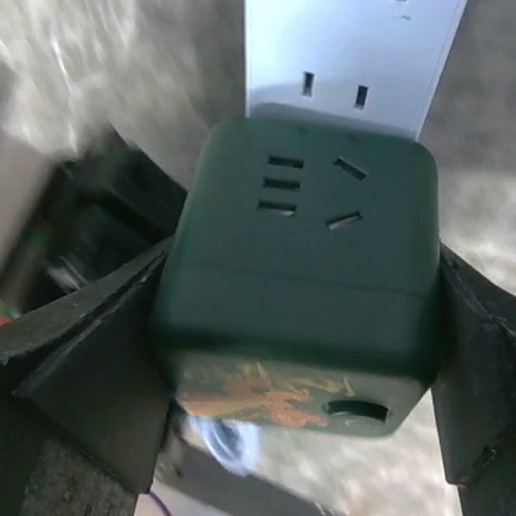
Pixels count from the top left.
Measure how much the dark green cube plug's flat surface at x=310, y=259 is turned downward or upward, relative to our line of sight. upward by 16 deg
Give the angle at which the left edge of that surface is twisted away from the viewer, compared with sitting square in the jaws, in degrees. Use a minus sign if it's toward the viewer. -3
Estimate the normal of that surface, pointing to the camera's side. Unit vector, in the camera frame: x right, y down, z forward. [-0.07, -0.27, -0.96]
